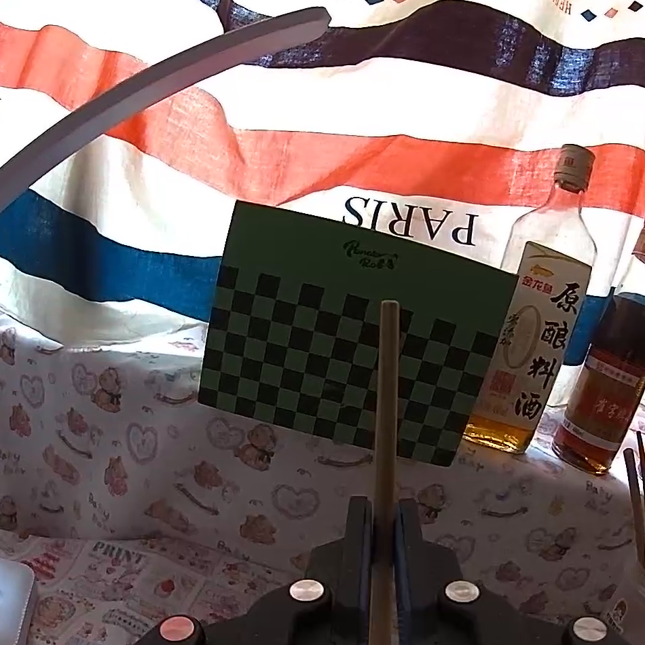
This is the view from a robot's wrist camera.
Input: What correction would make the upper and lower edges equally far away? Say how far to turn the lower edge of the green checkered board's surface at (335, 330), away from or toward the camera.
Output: turn it toward the camera by 11°
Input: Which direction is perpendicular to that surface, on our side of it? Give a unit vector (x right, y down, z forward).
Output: [-0.13, 0.18, -0.98]
